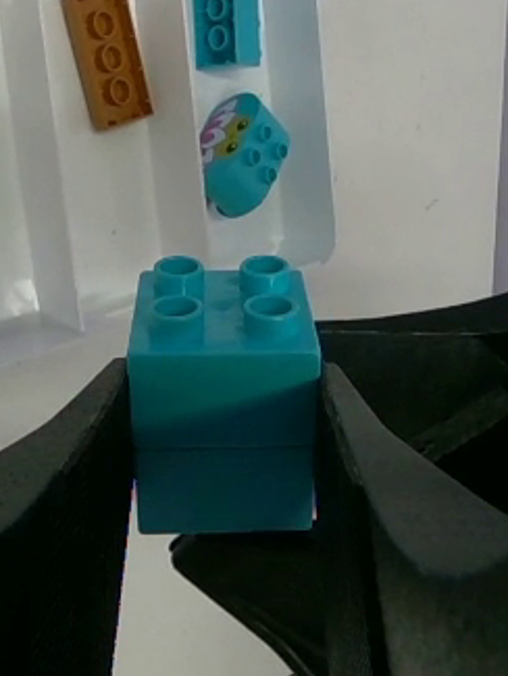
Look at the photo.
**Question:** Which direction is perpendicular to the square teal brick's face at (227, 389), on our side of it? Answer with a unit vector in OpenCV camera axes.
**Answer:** [0.08, 0.50, -0.86]

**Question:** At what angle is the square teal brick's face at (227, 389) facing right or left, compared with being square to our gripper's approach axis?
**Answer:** 6° right

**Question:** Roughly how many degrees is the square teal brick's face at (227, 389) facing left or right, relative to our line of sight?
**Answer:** 4° right

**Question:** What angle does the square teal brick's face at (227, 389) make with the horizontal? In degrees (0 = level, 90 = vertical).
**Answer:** 47°

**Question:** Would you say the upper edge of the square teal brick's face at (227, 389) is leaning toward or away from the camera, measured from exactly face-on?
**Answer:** Toward

